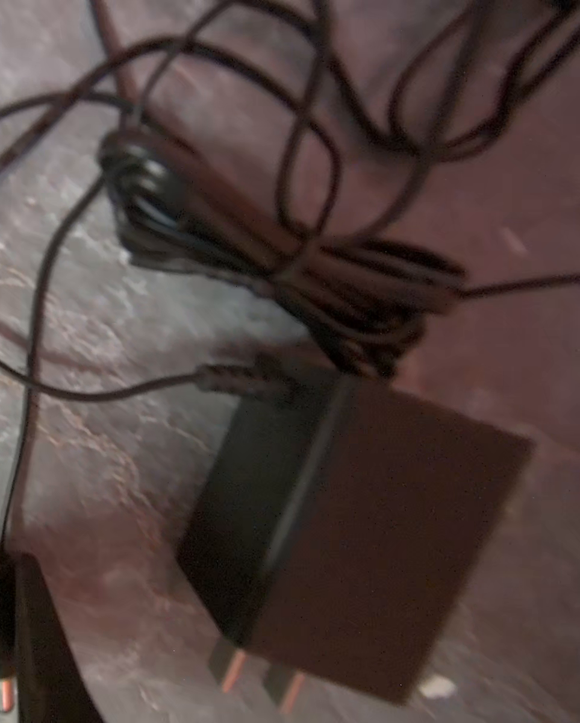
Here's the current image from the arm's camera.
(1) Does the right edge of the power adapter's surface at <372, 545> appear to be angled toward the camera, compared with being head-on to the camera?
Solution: Nope.
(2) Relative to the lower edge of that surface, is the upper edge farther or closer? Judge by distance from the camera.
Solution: Closer.
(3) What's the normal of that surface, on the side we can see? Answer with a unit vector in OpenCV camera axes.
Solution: [0.56, 0.16, -0.82]
